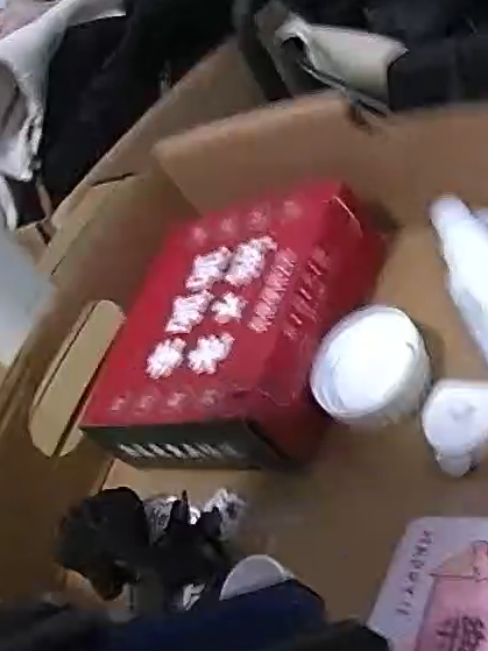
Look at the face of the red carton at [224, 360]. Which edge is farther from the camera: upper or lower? the upper edge
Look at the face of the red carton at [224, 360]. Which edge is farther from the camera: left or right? the left edge
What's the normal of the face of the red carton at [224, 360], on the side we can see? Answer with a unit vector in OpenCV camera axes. [-0.60, -0.60, -0.52]
